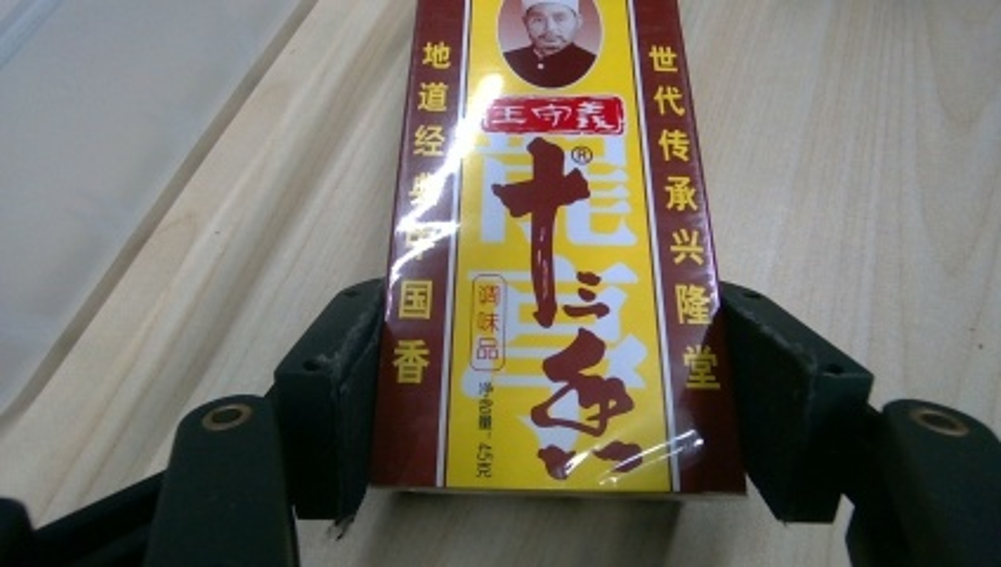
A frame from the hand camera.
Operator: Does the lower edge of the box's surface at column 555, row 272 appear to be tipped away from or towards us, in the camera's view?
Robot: towards
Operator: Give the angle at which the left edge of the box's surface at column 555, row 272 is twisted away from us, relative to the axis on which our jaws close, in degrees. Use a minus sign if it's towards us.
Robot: 1
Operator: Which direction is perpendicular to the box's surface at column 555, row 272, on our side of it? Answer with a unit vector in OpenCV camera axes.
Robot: (-0.01, -0.34, -0.94)
